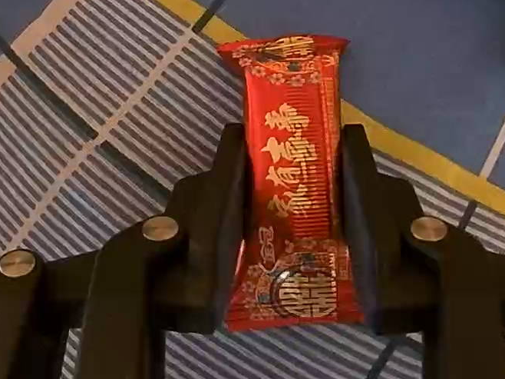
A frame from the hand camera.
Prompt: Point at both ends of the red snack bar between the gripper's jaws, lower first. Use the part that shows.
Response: 294,329 and 290,35

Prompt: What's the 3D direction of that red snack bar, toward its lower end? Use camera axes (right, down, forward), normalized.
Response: (0.00, 1.00, -0.01)

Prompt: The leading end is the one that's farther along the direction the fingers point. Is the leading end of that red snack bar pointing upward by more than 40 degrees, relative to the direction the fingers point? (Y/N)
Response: Y

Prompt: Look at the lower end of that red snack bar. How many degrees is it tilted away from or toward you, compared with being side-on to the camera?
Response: Toward by 1 degree.

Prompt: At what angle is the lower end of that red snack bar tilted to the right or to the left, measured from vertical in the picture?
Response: Right by 1 degree.

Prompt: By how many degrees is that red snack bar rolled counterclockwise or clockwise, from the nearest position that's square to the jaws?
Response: CCW by 1 degree.

